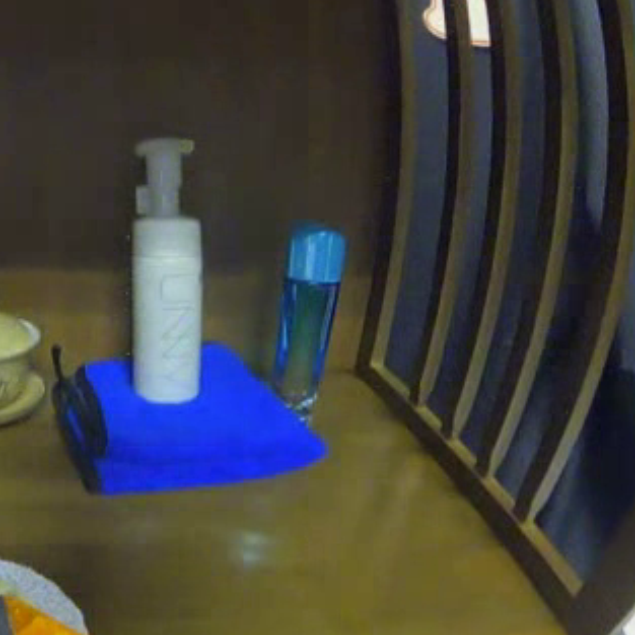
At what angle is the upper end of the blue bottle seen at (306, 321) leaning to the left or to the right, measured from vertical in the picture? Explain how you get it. Ends: upper (320, 224); lower (285, 418)
Result: 10 deg to the right.
